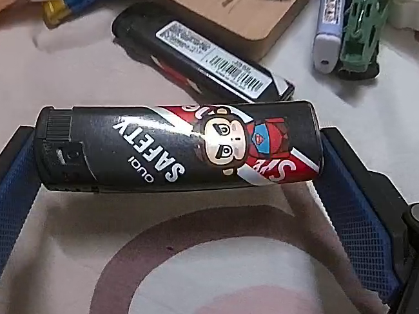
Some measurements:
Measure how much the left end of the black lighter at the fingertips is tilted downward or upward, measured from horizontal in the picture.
2 degrees down
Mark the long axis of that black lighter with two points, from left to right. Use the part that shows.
x=33, y=151 and x=322, y=139
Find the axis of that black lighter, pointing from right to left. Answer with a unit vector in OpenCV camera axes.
x=-0.99, y=0.05, z=-0.09
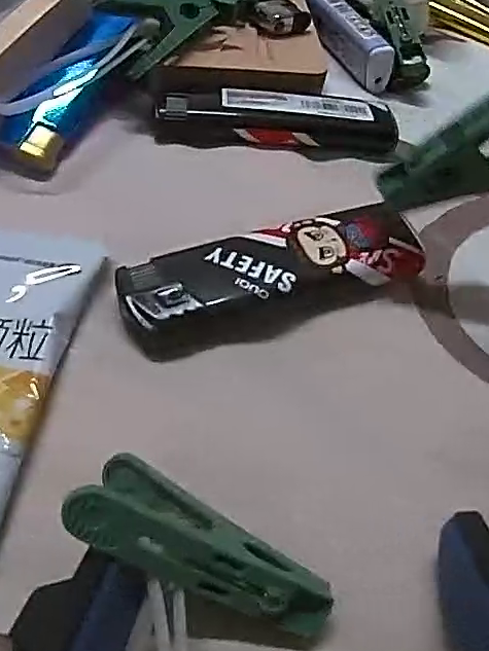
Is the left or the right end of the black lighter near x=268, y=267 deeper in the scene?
right
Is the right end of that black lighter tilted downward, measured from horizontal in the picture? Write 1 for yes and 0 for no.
0
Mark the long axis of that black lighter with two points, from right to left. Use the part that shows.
x=419, y=231 and x=117, y=307
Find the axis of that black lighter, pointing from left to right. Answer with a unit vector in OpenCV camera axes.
x=0.93, y=-0.26, z=0.26
